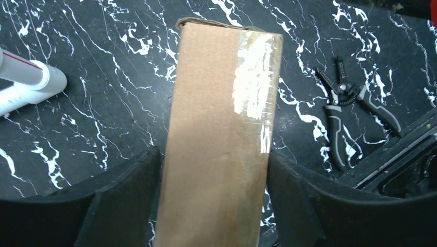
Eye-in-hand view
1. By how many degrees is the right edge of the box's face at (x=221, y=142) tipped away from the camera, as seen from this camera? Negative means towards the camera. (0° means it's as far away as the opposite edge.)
3
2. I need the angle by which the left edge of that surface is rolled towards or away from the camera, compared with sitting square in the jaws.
Towards by 1°.
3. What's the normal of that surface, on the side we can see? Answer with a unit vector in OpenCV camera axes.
(0.03, -0.05, -1.00)
